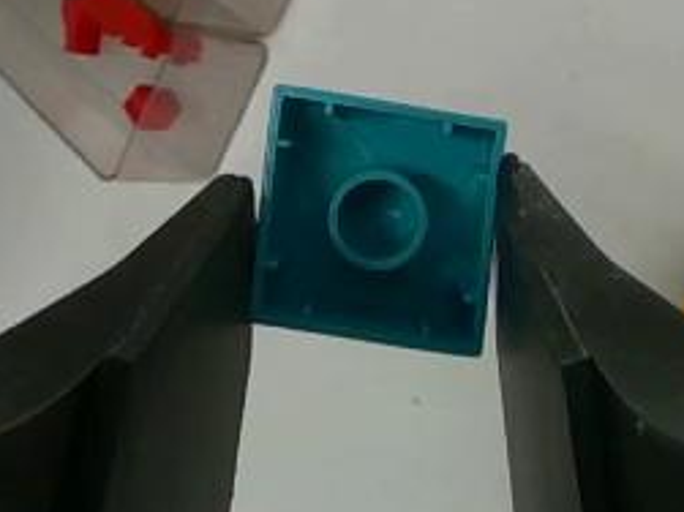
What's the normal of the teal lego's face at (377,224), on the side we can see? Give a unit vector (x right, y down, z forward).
[-0.08, 0.06, -0.99]
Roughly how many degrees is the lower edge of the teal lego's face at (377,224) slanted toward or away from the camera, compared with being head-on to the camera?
2 degrees away from the camera
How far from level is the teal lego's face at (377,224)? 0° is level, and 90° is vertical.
35 degrees
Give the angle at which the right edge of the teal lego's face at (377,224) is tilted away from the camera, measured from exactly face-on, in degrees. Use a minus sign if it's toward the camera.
-3
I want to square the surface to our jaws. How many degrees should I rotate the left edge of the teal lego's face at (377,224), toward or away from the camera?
Turn it 1 degree toward the camera
